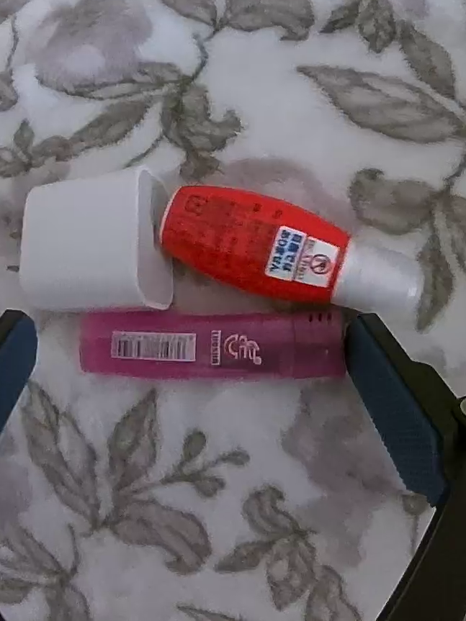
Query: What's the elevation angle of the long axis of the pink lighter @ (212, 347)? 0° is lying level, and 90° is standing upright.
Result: 1 degree
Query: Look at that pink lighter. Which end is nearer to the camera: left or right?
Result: the right end
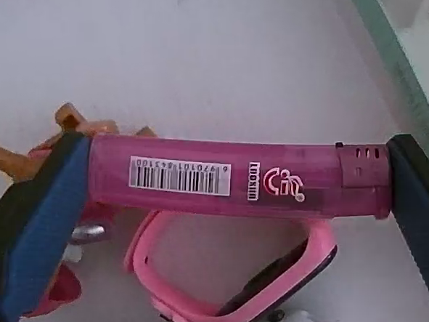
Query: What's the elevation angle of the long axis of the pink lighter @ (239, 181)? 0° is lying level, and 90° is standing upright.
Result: 1 degree
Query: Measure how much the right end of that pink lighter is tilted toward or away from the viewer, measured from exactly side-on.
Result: toward the viewer by 5 degrees
